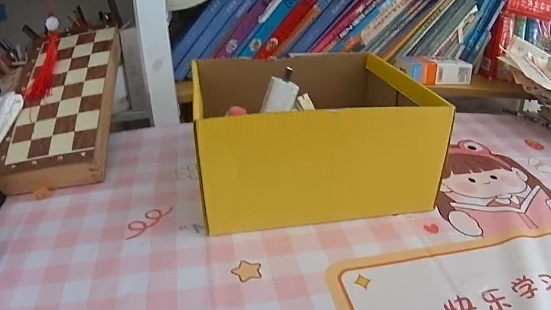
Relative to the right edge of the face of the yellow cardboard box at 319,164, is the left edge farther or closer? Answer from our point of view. Closer
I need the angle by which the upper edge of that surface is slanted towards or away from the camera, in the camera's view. 30 degrees towards the camera
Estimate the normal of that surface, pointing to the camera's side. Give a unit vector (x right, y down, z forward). [0.18, 0.47, -0.87]
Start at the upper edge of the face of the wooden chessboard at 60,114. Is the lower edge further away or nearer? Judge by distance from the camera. Nearer
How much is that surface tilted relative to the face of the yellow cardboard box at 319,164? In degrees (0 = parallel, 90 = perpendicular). 66 degrees
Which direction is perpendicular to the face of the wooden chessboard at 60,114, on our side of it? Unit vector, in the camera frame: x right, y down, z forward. [0.06, -0.61, -0.79]
